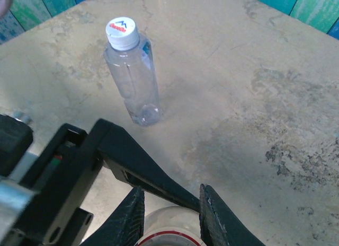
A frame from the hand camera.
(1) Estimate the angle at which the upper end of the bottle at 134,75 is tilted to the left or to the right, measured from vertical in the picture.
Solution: Left by 14°.
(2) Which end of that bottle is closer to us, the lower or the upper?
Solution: Upper.
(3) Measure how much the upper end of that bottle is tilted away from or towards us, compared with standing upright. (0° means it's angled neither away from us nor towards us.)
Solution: Away by 4°.
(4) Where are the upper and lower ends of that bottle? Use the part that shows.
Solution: 119,17 and 147,126
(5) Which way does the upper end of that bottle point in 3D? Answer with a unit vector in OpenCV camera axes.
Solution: [-0.04, -0.55, -0.84]
